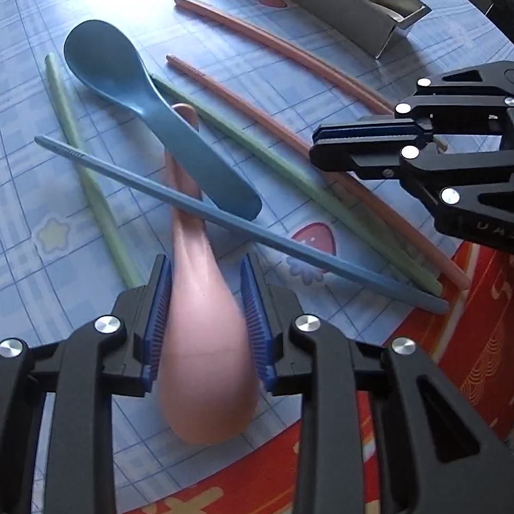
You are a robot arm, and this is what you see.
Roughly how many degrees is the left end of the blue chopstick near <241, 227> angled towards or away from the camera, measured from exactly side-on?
8° towards

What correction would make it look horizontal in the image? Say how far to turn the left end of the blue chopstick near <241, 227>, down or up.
turn it 23° down

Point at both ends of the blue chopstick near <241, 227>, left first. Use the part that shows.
<35, 136> and <447, 309>

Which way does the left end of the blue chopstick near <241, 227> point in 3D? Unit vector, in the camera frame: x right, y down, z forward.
x=-0.91, y=-0.38, z=-0.16

